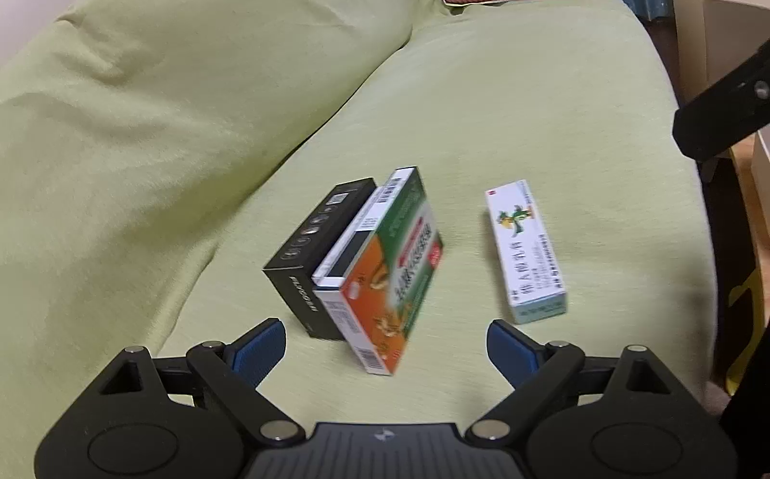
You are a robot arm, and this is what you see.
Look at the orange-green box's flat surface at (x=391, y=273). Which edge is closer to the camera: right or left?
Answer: Left
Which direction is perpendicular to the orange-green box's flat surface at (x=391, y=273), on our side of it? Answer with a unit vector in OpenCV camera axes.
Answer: (0.87, -0.06, -0.48)
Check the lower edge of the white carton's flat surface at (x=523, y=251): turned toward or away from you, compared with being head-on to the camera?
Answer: Toward
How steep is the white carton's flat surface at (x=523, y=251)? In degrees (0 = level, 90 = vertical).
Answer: 3 degrees
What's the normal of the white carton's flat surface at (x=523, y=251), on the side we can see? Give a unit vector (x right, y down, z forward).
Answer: (-0.41, -0.67, -0.62)
